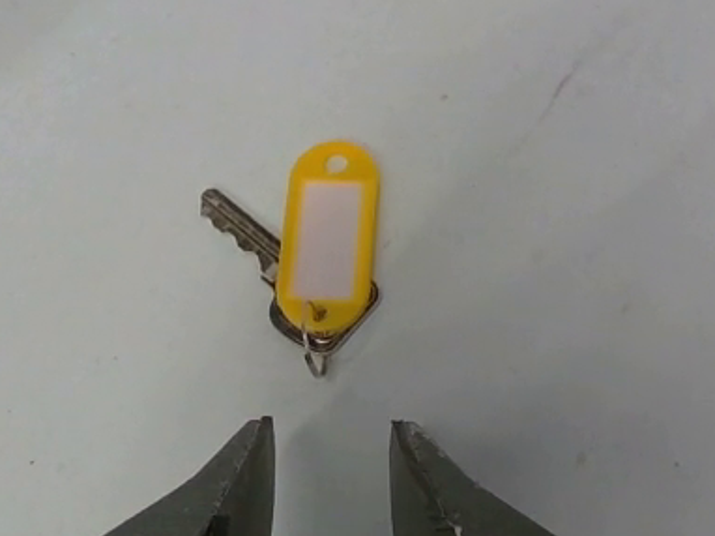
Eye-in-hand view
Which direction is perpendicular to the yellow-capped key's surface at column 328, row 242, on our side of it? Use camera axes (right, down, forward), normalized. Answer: x=-0.11, y=-0.36, z=-0.93
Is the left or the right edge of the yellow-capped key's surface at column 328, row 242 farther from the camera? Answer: left
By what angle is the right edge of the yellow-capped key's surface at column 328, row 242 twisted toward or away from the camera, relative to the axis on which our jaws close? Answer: 8° toward
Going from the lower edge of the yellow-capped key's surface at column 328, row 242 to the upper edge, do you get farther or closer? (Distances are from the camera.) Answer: farther
